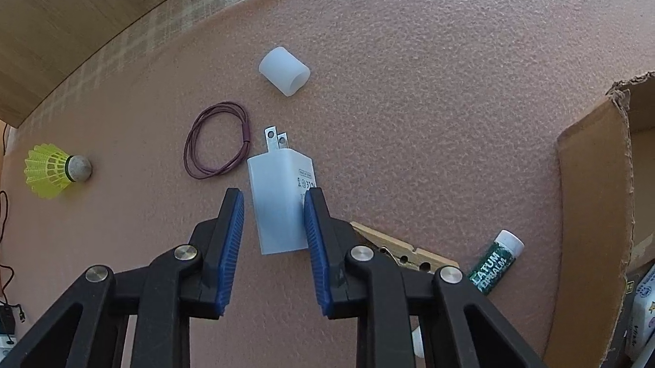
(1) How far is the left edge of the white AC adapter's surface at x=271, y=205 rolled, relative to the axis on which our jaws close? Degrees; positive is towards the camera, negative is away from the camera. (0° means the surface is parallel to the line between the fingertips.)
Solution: -30
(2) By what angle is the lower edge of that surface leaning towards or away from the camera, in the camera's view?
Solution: Towards by 1°.
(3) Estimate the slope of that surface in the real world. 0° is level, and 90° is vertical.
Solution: 4°.
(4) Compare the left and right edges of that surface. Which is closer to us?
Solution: Right.
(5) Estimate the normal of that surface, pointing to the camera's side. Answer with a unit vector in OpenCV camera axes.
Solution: [-0.33, -0.07, -0.94]
